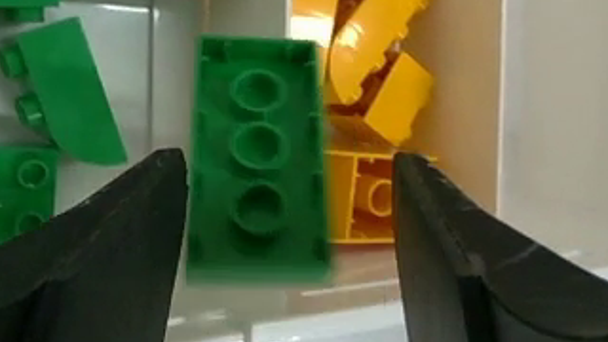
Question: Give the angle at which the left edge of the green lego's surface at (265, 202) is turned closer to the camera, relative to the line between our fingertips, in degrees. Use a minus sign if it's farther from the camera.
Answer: 6

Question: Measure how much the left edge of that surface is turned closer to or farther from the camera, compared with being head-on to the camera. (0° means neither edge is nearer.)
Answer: Closer by 1°.

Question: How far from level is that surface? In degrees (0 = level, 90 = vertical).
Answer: 39°.

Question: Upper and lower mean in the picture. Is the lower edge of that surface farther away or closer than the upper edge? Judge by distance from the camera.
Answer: Closer.

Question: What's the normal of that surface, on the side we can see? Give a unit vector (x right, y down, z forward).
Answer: (0.07, -0.42, -0.91)

